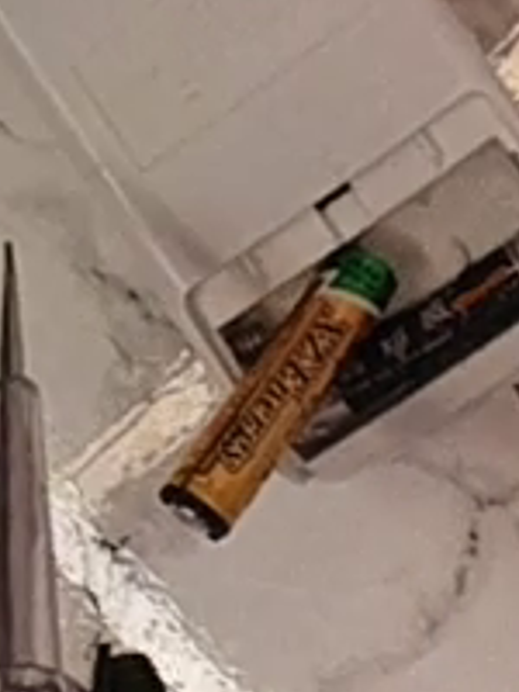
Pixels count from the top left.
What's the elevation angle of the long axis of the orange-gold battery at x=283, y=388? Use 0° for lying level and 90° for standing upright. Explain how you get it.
Ends: upper x=376, y=256; lower x=186, y=518
Axis, lower to upper (right, down, forward): x=0.55, y=-0.75, z=0.37
Up: x=-0.12, y=0.14, z=-0.98
Result: 32°
